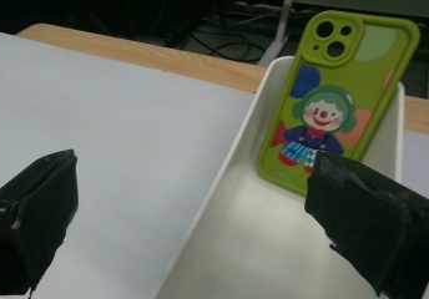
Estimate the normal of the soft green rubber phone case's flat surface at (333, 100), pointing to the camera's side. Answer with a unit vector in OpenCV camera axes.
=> x=-0.36, y=0.16, z=-0.92
